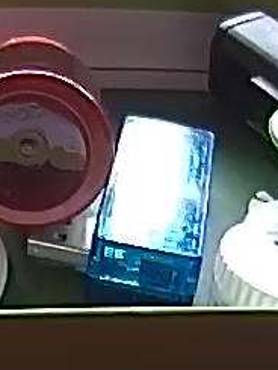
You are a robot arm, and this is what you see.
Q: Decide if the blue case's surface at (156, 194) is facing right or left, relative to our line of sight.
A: right
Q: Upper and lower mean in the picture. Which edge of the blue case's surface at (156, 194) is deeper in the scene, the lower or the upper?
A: upper
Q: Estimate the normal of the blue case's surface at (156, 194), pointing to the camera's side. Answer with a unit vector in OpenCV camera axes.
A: (0.16, -0.81, -0.57)
